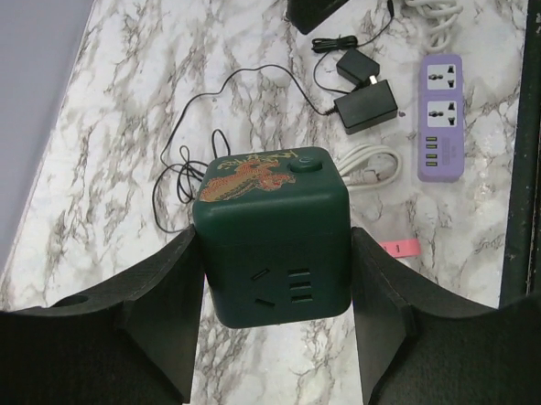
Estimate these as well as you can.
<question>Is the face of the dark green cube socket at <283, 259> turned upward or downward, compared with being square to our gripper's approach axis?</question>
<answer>up</answer>
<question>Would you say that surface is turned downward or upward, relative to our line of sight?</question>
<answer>down</answer>
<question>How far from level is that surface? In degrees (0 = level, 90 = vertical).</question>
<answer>40 degrees</answer>
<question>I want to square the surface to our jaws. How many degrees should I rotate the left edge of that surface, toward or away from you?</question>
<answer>turn it 4 degrees away from me</answer>
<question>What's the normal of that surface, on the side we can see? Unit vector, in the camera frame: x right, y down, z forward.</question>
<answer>(0.01, 0.43, -0.90)</answer>
